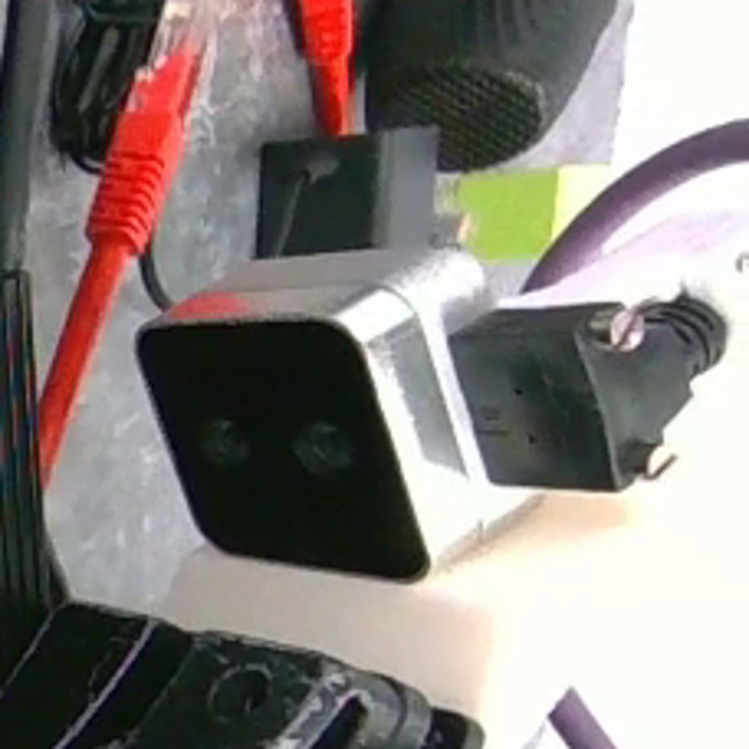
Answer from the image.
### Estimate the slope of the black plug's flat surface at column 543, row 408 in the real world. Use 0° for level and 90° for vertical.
80 degrees.

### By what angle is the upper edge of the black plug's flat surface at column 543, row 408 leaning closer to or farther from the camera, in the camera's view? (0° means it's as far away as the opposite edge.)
Closer to the camera by 24 degrees.

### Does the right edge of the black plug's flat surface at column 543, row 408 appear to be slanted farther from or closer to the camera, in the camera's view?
Closer to the camera.

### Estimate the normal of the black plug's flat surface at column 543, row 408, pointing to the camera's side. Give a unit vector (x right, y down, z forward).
(-0.45, 0.37, -0.82)

